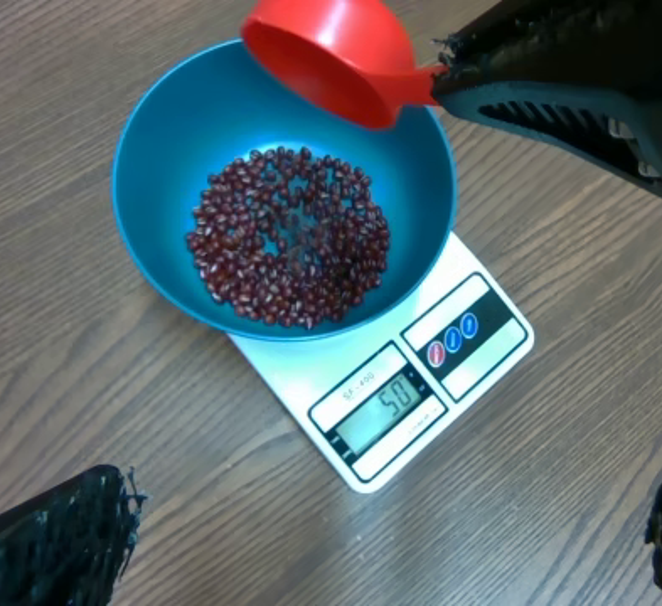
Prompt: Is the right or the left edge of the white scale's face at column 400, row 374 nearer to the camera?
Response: the left edge

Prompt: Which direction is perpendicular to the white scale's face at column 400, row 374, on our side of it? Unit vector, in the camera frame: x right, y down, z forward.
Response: x=0.10, y=-0.18, z=-0.98

